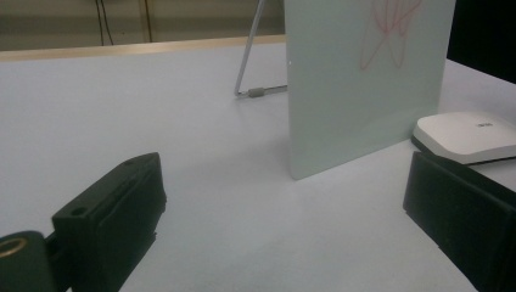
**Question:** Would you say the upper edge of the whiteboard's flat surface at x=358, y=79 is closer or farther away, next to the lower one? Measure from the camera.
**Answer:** Closer

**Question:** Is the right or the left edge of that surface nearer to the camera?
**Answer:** Left

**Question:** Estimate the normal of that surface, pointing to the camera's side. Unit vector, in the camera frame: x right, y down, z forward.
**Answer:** x=0.50, y=0.27, z=-0.82

